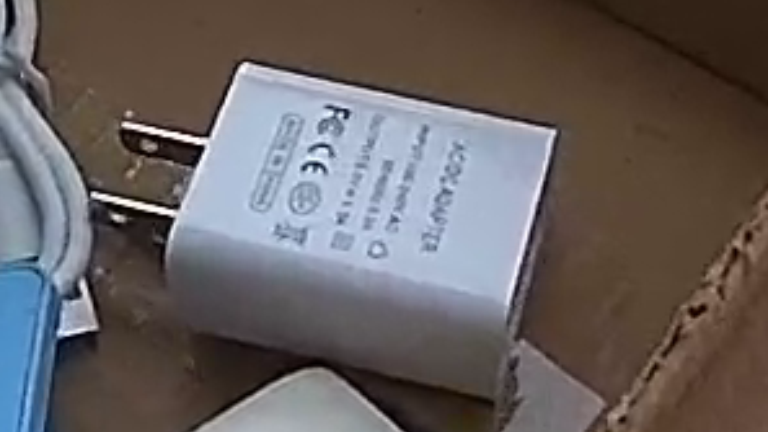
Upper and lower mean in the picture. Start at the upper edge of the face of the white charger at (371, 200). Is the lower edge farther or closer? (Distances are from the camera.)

closer

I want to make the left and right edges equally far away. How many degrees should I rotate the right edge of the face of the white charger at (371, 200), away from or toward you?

turn it 2 degrees away from me

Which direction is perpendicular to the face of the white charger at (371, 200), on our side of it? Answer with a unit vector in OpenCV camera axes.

x=-0.02, y=-0.53, z=-0.85

